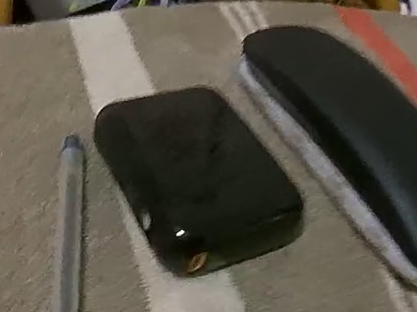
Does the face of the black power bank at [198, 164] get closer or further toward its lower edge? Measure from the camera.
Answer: closer
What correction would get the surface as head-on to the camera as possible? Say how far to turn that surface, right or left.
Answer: turn it left by 14 deg
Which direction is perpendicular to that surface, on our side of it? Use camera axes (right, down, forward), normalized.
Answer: [0.19, -0.69, -0.70]
